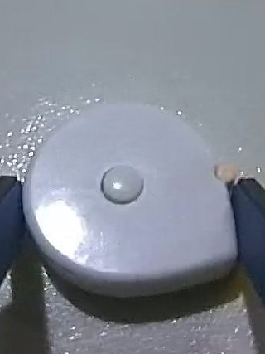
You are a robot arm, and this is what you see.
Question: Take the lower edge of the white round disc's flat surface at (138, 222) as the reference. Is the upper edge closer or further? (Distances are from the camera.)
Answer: further

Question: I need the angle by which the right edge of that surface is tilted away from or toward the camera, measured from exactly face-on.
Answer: 1° toward the camera

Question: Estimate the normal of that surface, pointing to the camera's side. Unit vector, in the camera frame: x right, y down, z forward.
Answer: [-0.03, -0.43, -0.90]

